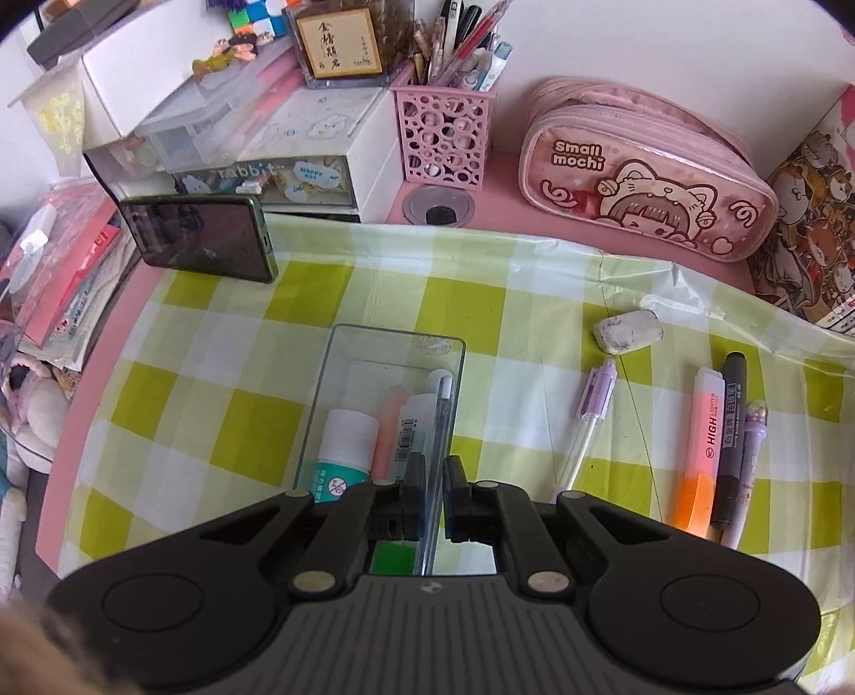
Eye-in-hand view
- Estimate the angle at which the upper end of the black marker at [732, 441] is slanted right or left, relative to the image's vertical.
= 5 degrees right
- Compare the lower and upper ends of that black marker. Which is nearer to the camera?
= Lower
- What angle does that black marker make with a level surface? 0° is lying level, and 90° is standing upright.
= 1 degree
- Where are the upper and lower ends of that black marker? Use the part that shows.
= [734, 352] and [720, 529]
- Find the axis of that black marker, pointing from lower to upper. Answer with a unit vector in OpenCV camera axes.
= (0.34, -0.85, 0.40)
